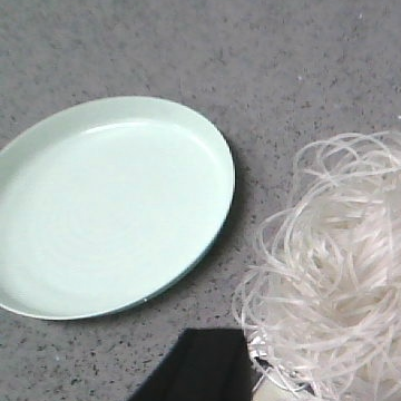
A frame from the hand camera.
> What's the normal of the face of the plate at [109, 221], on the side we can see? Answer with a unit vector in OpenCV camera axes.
x=-0.27, y=-0.57, z=-0.78
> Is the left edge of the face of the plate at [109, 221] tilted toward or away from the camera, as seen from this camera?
Away
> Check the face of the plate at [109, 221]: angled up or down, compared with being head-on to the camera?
Up
